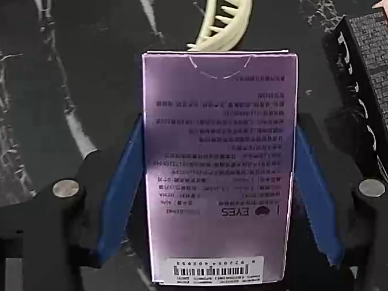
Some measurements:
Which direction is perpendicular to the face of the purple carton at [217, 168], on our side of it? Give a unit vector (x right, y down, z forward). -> [-0.03, 0.27, -0.96]
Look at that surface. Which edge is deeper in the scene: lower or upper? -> The lower edge
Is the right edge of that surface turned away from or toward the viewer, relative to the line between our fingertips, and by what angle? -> Away from the viewer by 1°
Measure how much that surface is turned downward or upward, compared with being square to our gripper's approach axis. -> Upward by 19°
